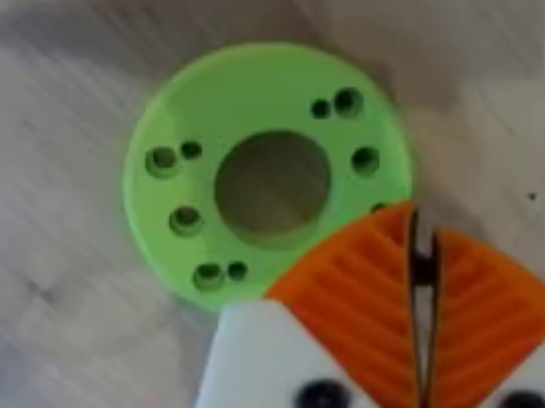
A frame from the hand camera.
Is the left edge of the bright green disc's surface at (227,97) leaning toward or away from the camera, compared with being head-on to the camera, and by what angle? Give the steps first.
Normal (right, down, forward): x=0.10, y=0.24, z=-0.97
Result: 2° toward the camera
